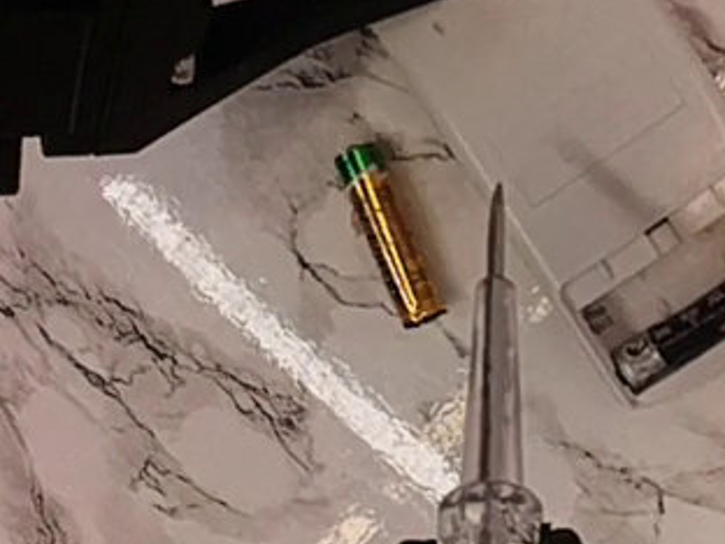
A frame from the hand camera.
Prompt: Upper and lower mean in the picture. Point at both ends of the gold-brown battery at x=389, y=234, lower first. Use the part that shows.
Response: x=427, y=321 and x=351, y=146

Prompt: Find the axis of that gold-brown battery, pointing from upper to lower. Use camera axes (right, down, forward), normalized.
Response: x=0.39, y=0.92, z=-0.04

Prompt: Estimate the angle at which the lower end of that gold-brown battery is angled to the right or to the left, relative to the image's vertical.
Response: right by 23°

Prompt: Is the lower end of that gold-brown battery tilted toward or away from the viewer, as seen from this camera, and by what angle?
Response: toward by 4°

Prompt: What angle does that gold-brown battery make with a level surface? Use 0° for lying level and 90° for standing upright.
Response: 0°

